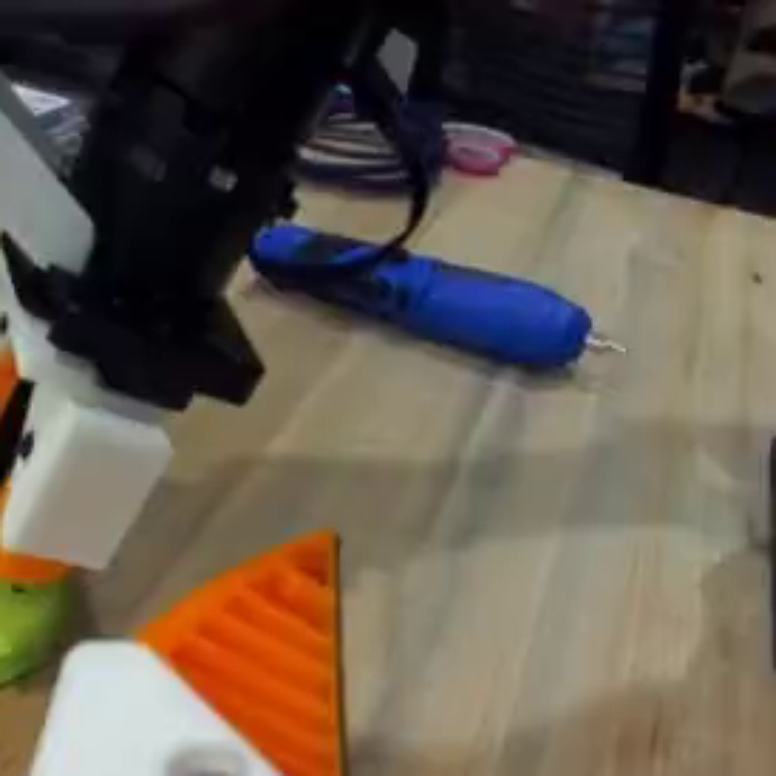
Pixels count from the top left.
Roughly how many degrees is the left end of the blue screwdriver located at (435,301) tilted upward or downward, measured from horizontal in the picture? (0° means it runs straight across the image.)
17 degrees up

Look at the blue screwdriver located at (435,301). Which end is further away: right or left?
Left

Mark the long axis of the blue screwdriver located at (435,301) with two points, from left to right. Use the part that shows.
(252,245) and (619,356)

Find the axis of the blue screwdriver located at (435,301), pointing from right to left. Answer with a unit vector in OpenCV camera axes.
(-0.92, -0.30, 0.23)

